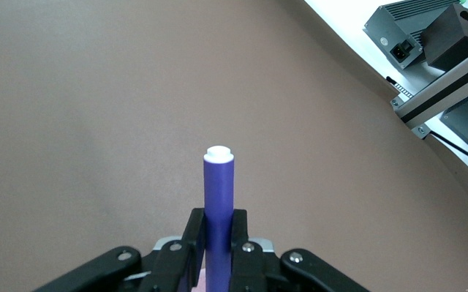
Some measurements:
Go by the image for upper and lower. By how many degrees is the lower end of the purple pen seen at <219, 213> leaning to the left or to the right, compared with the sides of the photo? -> 0°
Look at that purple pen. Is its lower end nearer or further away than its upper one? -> further away
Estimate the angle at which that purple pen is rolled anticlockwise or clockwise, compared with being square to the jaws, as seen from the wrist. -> clockwise by 2°
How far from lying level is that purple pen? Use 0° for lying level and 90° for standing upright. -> 42°
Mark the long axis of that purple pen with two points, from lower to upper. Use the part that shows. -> <219, 291> and <219, 145>
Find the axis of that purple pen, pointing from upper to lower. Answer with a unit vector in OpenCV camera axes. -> [-0.01, 0.95, 0.32]
